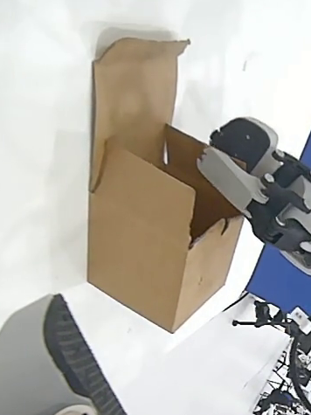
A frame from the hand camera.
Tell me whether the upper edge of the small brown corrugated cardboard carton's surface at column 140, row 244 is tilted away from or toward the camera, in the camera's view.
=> toward
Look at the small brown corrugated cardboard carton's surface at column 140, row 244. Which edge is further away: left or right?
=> left
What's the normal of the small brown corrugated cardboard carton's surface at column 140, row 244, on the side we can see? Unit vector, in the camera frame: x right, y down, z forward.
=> (-0.52, 0.33, -0.79)
